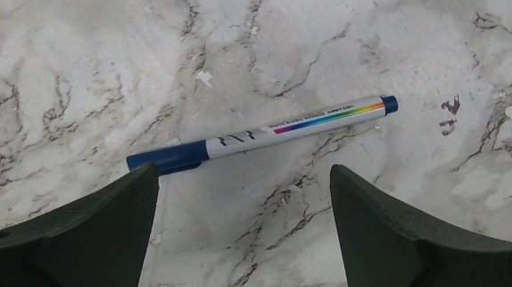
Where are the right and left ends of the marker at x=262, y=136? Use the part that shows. x=397, y=101 and x=128, y=170
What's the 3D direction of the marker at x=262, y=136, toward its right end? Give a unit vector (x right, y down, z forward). [0.97, -0.25, 0.00]
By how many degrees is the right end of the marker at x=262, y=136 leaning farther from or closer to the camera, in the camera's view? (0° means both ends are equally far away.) farther by 1 degree
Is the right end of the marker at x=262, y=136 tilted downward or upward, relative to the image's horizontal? up
